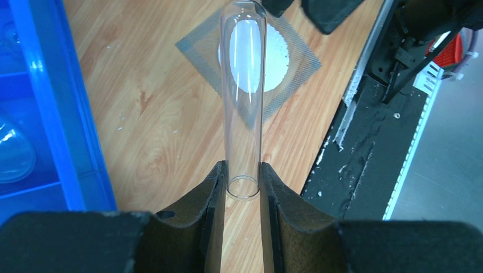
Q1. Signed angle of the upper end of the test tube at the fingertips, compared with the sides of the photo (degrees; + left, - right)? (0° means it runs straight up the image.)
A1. 1

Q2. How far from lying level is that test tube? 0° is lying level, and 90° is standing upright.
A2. 23 deg.

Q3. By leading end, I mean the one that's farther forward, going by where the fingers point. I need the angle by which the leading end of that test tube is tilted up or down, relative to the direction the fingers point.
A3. 61 deg up.

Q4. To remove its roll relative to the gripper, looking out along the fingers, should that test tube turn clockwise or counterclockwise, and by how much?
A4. Turn it 2 deg clockwise.

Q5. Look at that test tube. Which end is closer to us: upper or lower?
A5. Upper.

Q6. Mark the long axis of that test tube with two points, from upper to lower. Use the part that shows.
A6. (241, 0) and (244, 200)

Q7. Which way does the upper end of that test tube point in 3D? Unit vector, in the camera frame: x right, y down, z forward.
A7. (-0.02, -0.93, -0.37)

